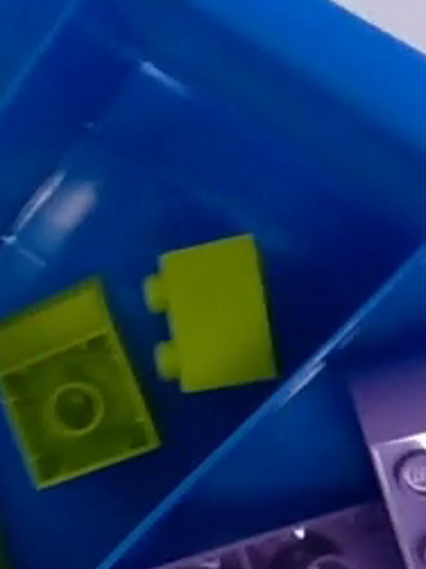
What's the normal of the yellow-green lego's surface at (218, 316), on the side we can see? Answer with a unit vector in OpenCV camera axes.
x=-0.04, y=-0.07, z=-1.00
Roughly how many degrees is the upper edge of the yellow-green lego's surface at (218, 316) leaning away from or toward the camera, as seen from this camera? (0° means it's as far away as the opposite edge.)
2° away.
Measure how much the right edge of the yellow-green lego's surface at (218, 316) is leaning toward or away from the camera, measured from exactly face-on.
2° toward.
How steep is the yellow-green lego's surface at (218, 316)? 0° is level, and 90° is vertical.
3°.
